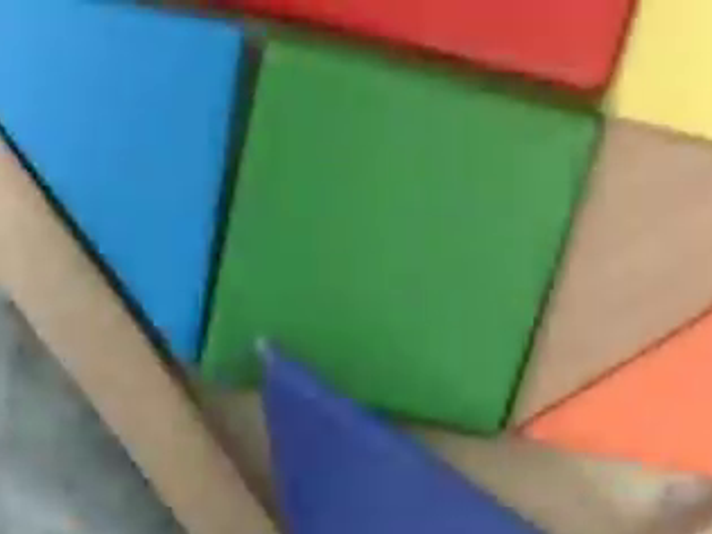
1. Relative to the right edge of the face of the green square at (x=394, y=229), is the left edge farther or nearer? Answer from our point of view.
Nearer
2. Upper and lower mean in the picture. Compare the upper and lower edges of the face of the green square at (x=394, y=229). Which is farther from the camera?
The lower edge
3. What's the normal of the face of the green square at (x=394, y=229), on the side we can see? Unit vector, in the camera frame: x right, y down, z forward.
x=0.11, y=0.21, z=-0.97
